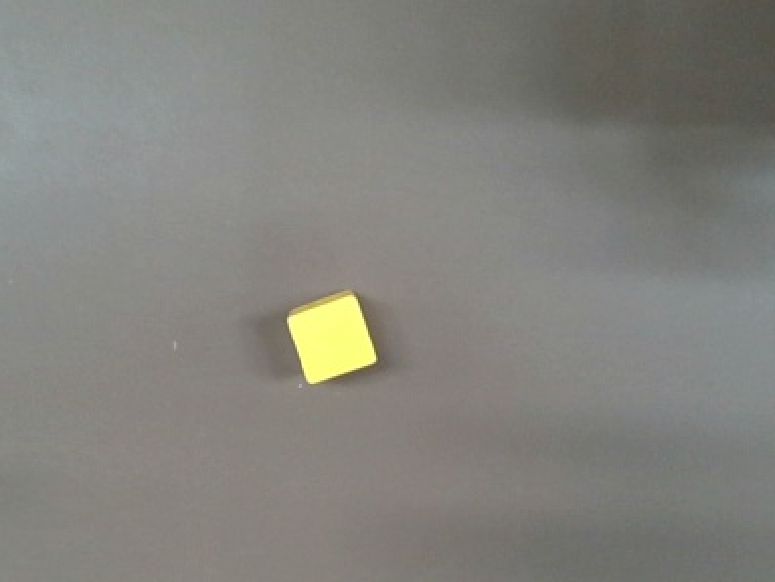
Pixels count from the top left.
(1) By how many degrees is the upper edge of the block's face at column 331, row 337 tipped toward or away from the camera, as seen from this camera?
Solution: toward by 7°
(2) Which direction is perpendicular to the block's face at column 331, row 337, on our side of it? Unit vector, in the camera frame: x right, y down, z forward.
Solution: [0.09, 0.06, -0.99]
